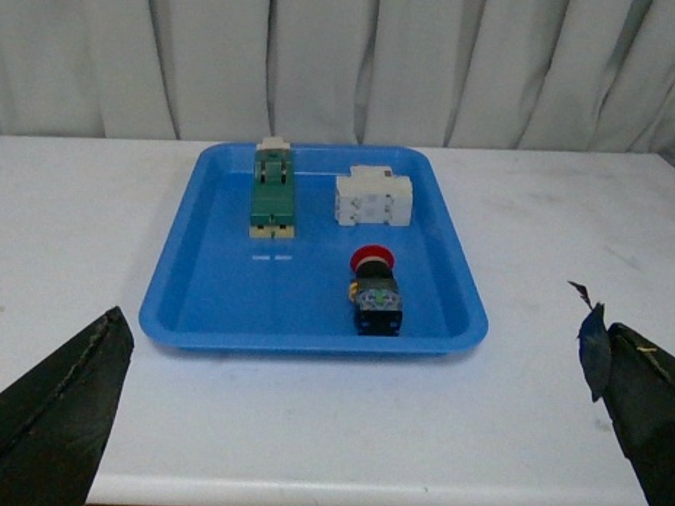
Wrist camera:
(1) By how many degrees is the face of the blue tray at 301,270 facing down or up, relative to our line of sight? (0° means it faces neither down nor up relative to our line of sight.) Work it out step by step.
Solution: Normal (right, down, forward): x=0.04, y=-0.80, z=-0.60
Result: up by 51 degrees
